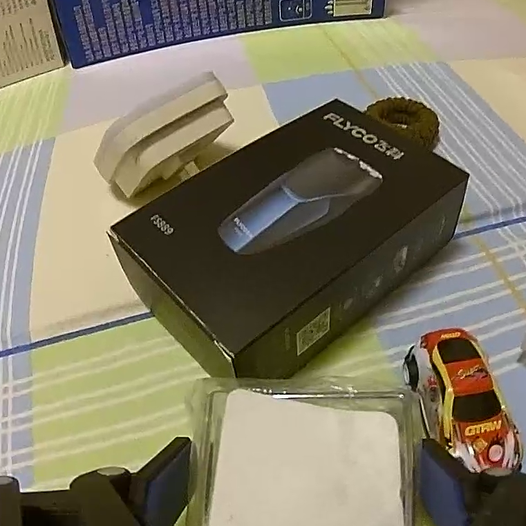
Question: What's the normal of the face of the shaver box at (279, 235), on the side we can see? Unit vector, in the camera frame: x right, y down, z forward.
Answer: [-0.06, -0.63, -0.78]

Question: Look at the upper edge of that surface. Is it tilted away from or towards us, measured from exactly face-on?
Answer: away from us

